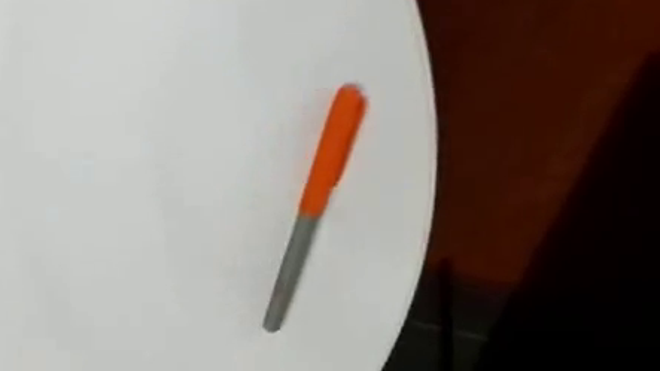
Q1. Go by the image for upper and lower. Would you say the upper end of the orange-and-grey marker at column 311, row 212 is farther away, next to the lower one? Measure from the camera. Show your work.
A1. Ends: upper column 355, row 85; lower column 269, row 332
Axis, lower to upper (right, down, forward): x=0.27, y=-0.84, z=-0.46
Result: Nope.

